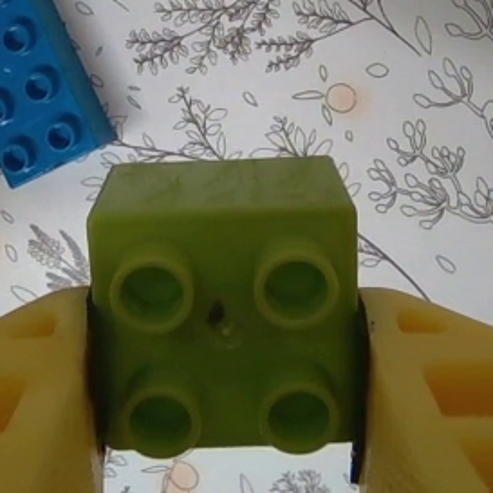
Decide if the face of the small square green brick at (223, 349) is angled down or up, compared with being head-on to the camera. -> Down
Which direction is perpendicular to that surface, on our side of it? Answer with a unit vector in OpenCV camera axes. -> [0.02, 0.34, -0.94]
